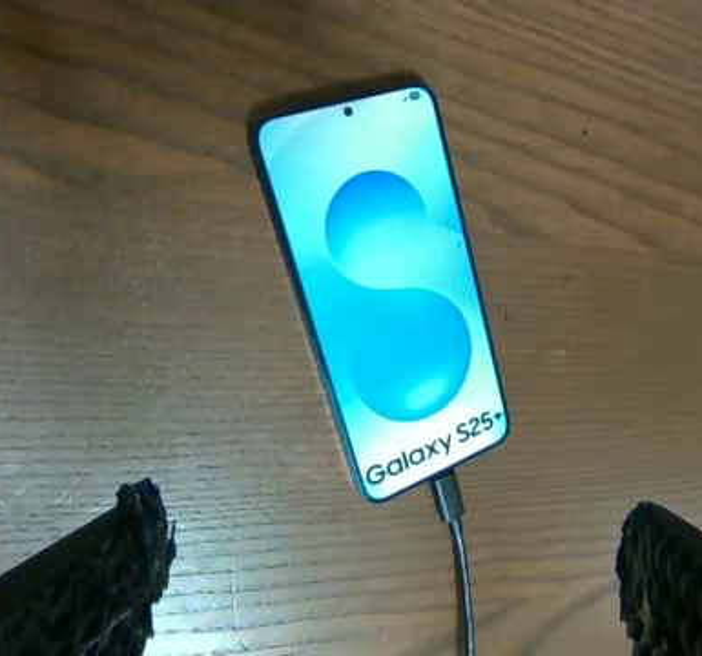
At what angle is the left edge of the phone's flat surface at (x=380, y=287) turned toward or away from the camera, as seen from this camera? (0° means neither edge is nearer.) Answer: 23 degrees toward
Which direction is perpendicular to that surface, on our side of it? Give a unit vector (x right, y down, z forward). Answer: [0.35, 0.13, -0.93]
